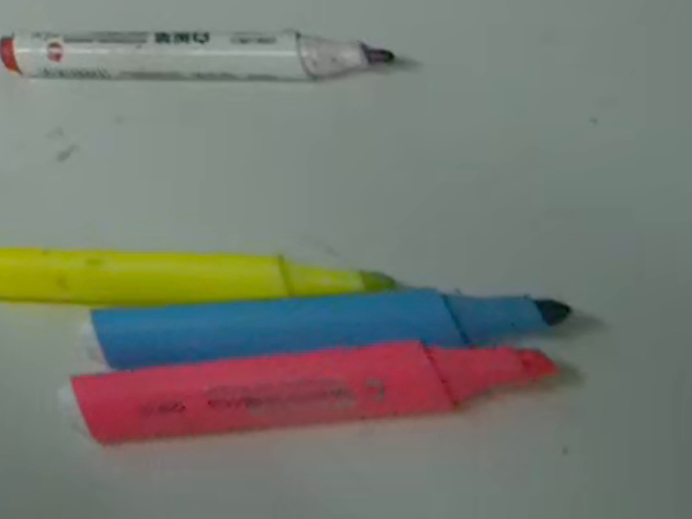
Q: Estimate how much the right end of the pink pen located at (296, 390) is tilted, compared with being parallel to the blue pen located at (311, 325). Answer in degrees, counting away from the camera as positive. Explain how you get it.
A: Ends: right (555, 364); left (75, 412)
Axis, left to right (right, down, forward): x=0.94, y=-0.33, z=0.04
Other ends: right (570, 311); left (92, 338)
Other axis, left to right: x=0.96, y=-0.27, z=0.03
Result: 0
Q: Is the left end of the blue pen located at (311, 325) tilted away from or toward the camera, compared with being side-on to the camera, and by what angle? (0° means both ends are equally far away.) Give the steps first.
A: Ends: left (92, 338); right (570, 311)
Axis, right to left (right, down, forward): x=-0.96, y=0.27, z=-0.03
Result: 0°
